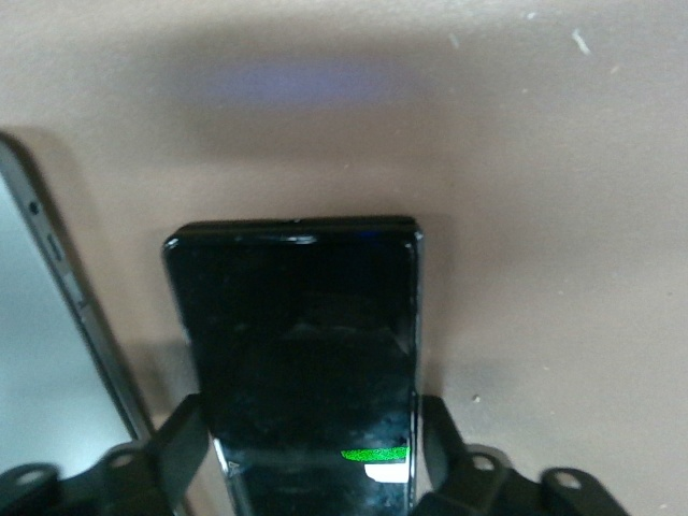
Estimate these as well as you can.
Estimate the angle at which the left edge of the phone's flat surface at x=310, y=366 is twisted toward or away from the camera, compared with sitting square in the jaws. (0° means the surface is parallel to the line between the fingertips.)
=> away by 4°
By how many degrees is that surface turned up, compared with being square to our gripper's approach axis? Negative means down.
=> -18
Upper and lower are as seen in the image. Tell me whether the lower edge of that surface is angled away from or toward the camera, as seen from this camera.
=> away
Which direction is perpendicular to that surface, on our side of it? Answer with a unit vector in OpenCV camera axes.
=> (-0.06, 0.42, -0.91)
